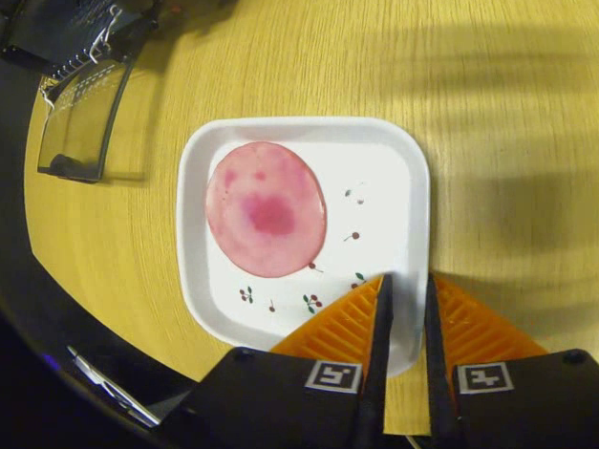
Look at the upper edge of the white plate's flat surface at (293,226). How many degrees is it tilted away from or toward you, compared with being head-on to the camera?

7° toward me.

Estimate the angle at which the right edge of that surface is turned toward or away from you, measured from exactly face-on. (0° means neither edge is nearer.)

28° toward me.

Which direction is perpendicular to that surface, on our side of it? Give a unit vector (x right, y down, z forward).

[-0.45, 0.10, -0.89]

